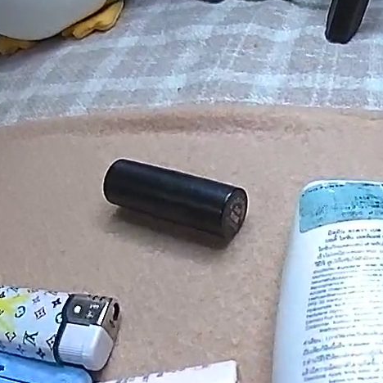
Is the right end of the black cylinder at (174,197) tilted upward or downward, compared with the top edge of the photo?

Downward

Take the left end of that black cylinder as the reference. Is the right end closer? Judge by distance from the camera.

Yes

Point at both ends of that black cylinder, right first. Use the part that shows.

(244,218) and (104,177)

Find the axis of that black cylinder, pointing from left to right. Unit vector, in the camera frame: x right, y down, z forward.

[0.82, 0.25, -0.52]

